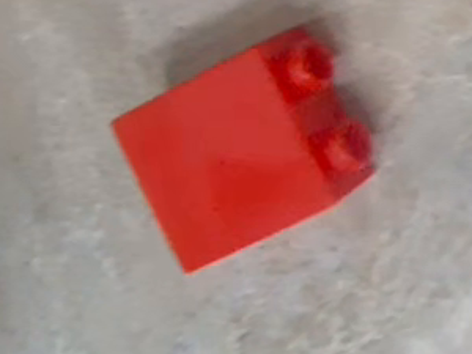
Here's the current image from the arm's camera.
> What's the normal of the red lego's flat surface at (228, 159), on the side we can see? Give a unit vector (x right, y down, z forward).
x=-0.58, y=0.34, z=-0.74
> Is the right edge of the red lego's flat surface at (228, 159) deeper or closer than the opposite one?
closer
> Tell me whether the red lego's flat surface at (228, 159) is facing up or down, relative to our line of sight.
down
